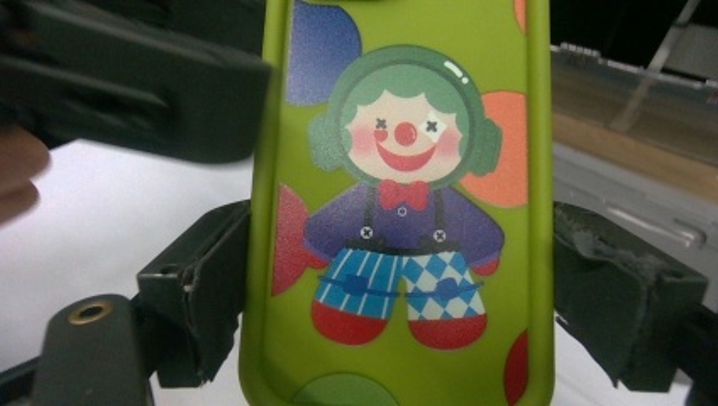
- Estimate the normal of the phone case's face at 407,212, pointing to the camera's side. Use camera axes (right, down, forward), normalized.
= (-0.04, -0.11, -0.99)
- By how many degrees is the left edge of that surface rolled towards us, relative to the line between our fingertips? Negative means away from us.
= -3
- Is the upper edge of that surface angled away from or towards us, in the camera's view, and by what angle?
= away by 5°
